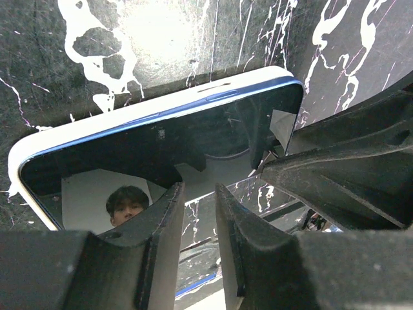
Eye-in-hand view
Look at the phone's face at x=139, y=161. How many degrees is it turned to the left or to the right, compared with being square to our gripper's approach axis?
To the right by 27°
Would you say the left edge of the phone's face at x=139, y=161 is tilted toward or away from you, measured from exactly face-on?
Toward me
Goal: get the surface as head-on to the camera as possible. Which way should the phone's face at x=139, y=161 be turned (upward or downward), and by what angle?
Turn it upward by 42°
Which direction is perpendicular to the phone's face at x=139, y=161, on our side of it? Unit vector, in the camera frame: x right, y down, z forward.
x=0.47, y=0.63, z=-0.62
